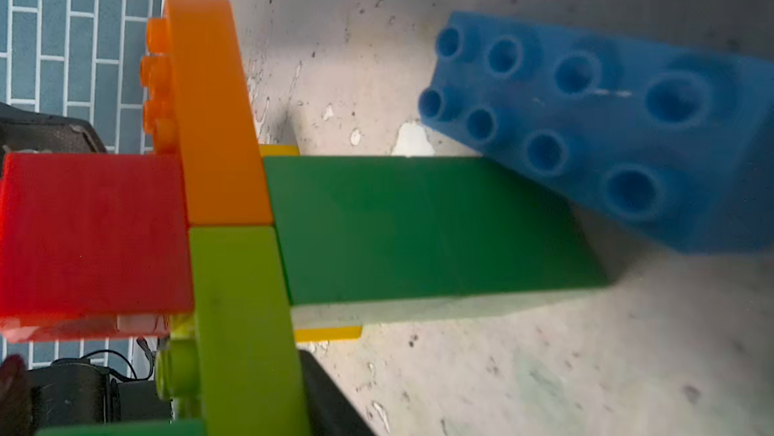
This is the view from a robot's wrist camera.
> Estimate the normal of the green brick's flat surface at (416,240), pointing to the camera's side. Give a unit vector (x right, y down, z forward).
(0.55, -0.32, -0.77)
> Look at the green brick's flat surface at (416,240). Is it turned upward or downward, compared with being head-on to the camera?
Up.
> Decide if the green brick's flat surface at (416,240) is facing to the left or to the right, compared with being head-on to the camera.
Right.
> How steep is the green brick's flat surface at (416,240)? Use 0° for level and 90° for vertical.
88 deg.
